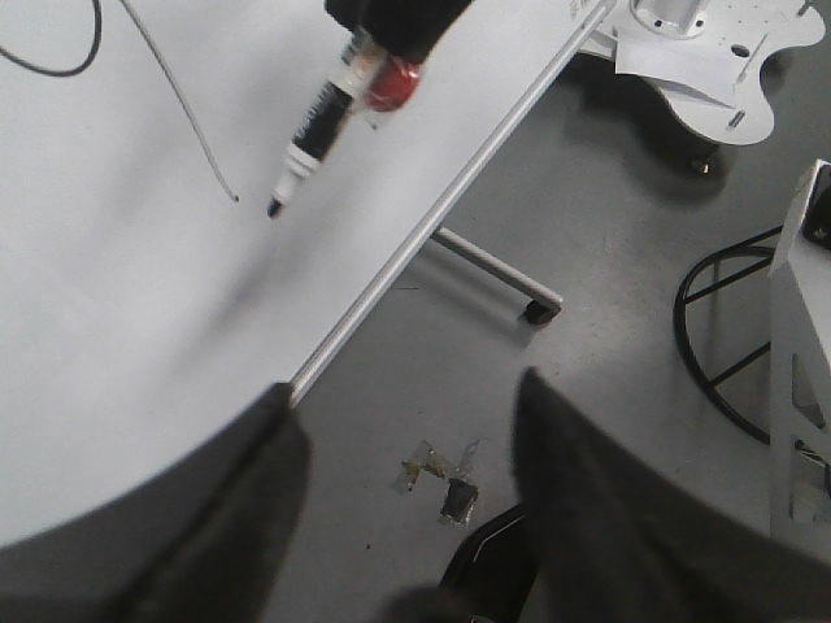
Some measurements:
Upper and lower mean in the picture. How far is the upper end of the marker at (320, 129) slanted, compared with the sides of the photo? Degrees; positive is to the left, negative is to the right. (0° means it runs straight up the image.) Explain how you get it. Ends: upper (374, 38); lower (268, 215)
Result: -31
